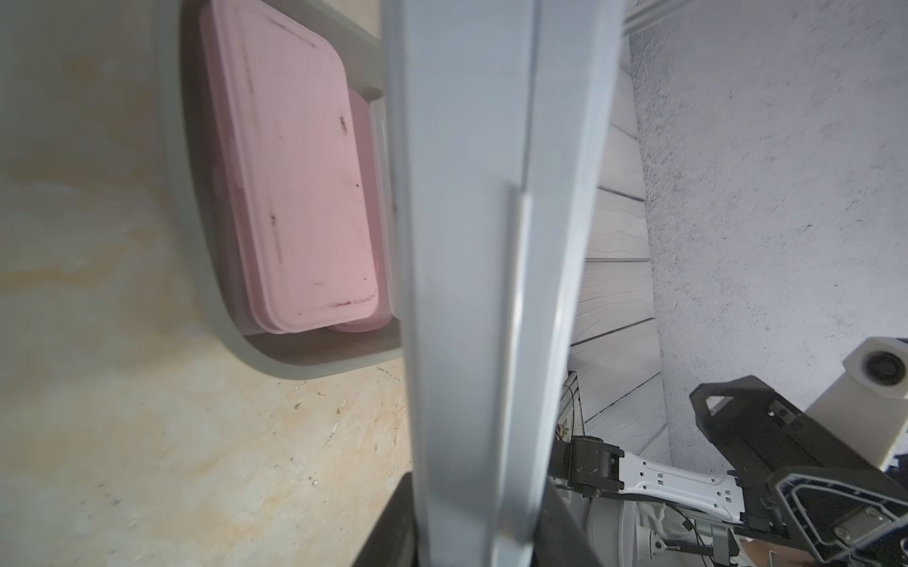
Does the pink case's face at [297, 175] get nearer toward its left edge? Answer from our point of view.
Yes.
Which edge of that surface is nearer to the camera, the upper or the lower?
Lower.
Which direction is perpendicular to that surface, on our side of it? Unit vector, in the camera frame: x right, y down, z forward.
[0.82, -0.09, -0.57]
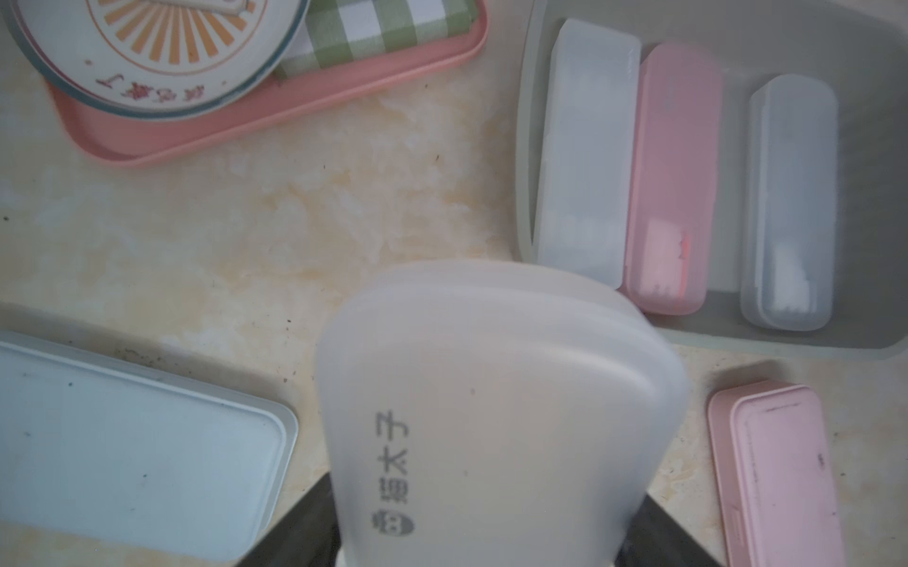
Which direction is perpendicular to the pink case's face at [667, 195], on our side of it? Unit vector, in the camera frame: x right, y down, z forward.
[0.04, -0.08, -1.00]
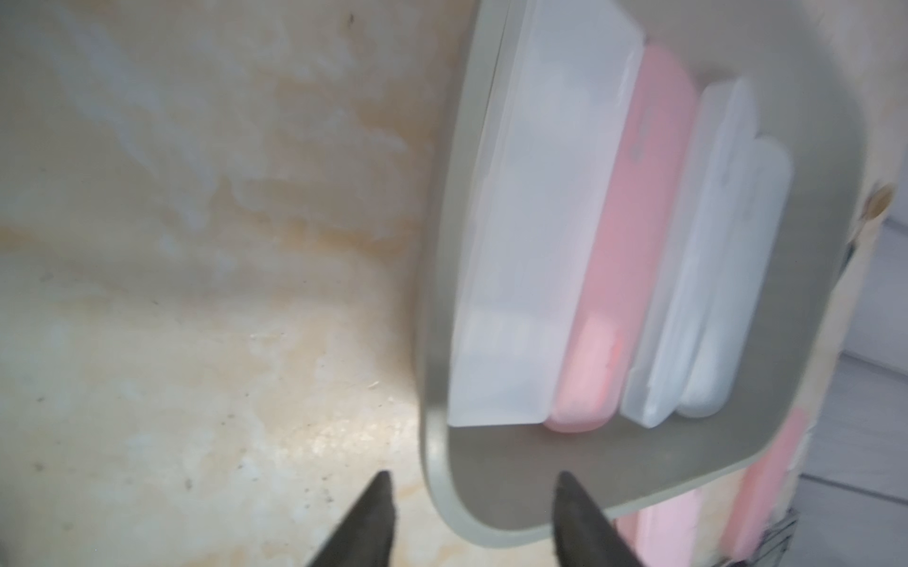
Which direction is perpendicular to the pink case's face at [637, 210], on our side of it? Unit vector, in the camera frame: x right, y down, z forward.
[0.43, 0.17, -0.89]
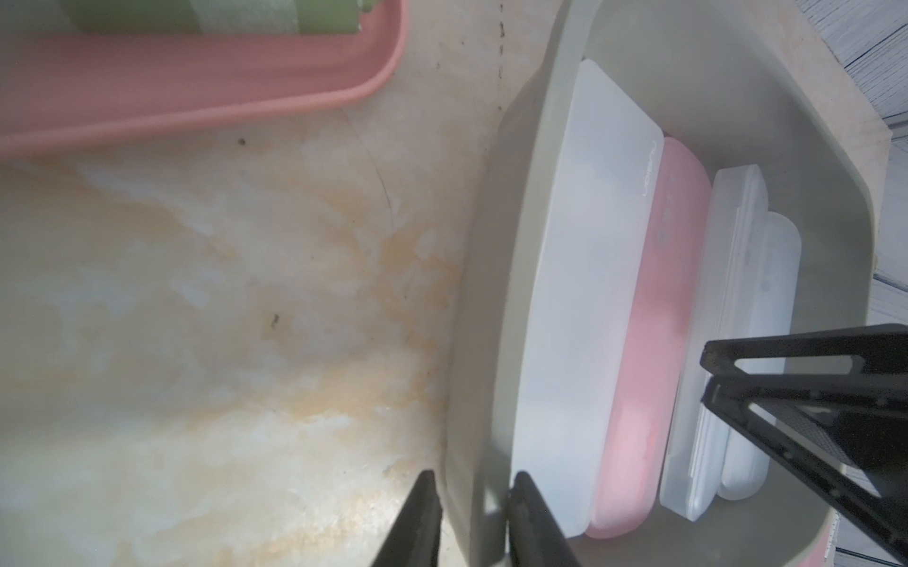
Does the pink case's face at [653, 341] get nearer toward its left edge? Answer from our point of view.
Yes.
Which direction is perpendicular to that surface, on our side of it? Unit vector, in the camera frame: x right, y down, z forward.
[0.50, 0.07, -0.86]
